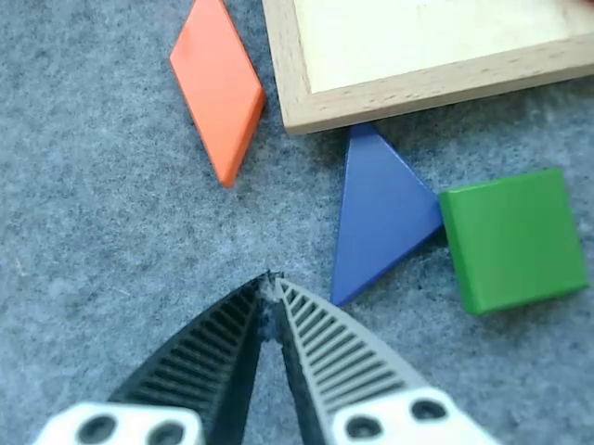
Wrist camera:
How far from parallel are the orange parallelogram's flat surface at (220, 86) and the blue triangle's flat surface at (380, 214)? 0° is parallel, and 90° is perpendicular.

6°

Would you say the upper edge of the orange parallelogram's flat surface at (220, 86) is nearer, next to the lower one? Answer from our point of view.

No

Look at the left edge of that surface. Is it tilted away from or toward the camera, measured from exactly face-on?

Away

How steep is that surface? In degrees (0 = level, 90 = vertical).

9°

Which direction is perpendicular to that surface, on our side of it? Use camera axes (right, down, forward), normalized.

x=-0.33, y=-0.11, z=-0.94

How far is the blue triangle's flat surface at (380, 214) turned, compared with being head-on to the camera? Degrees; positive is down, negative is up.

-7

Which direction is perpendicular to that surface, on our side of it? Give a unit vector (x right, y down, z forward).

x=-0.23, y=-0.11, z=-0.97

